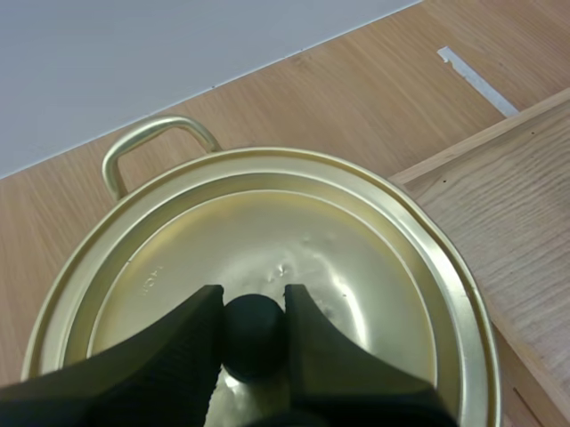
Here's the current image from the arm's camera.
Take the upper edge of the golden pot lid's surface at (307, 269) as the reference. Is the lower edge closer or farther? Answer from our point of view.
Closer.
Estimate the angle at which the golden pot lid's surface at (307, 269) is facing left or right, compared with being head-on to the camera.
1 deg left.
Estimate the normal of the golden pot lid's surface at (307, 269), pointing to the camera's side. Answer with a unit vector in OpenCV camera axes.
x=-0.08, y=-0.45, z=-0.89
